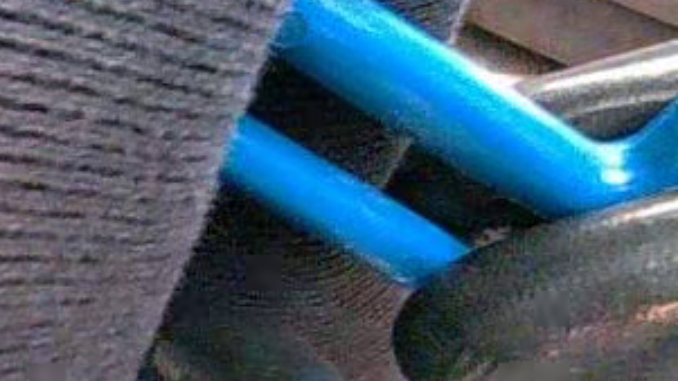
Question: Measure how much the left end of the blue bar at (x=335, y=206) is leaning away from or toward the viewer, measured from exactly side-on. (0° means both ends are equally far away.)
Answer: Toward by 18°

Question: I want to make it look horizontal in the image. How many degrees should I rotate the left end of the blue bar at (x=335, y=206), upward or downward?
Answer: Turn it down by 30°

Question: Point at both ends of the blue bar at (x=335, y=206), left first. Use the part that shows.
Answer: (x=226, y=144) and (x=451, y=273)

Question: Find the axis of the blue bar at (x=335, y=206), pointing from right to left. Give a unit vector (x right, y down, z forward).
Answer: (-0.81, -0.51, -0.30)

